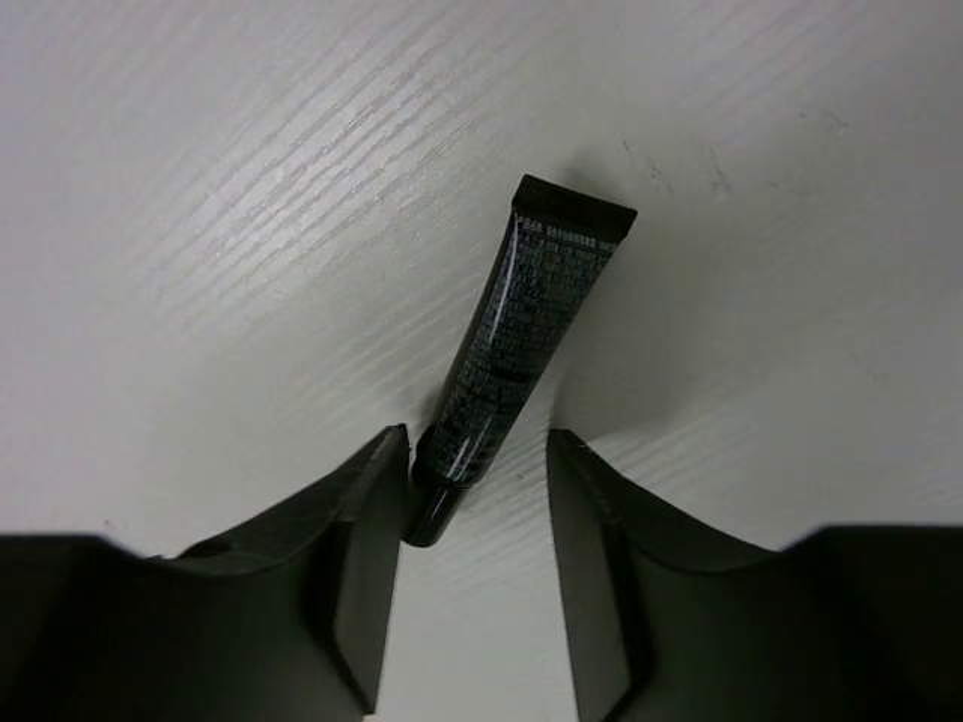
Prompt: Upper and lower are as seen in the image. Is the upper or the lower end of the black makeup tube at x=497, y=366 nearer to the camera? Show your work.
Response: Ends: upper x=585, y=188; lower x=410, y=543
Axis, lower to upper (right, down, forward): x=0.39, y=-0.82, z=-0.41
Result: the upper end

